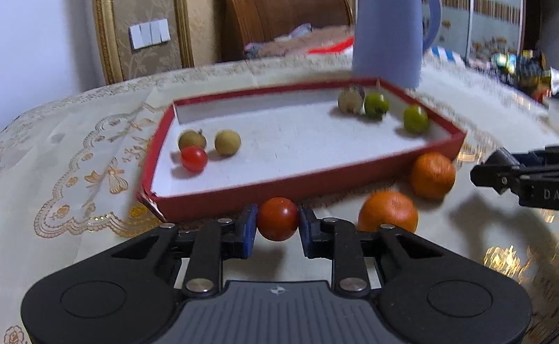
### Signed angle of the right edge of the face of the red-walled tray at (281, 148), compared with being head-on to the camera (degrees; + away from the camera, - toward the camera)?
-2

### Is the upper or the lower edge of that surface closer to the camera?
the lower edge

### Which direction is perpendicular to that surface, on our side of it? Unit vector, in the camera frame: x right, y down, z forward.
x=-0.02, y=-0.78, z=-0.62

